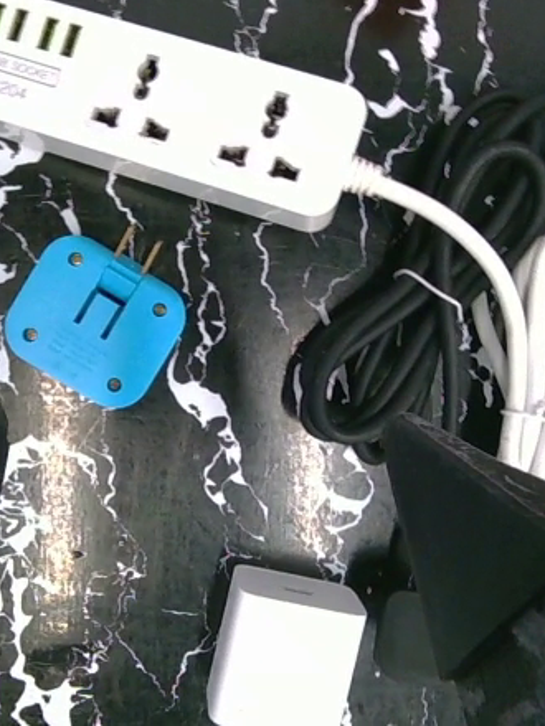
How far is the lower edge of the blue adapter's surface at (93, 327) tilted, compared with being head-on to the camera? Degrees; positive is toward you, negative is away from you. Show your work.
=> Normal (right, down, forward): (0.14, 0.07, -0.99)
Result: -1
